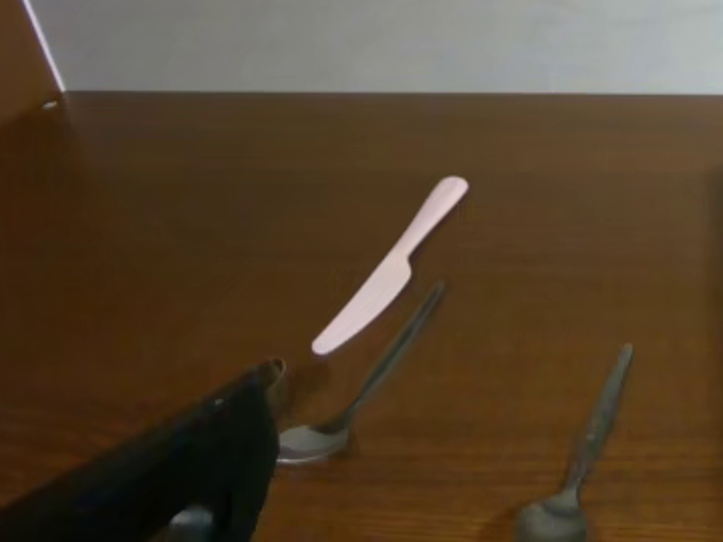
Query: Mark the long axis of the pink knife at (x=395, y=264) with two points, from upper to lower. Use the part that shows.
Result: (x=459, y=176) and (x=325, y=359)
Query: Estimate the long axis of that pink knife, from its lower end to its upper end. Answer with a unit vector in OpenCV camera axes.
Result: [0.46, -0.62, 0.63]
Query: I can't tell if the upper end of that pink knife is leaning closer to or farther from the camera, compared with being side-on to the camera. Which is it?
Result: Farther.
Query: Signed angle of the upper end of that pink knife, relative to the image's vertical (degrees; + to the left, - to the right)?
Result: -36
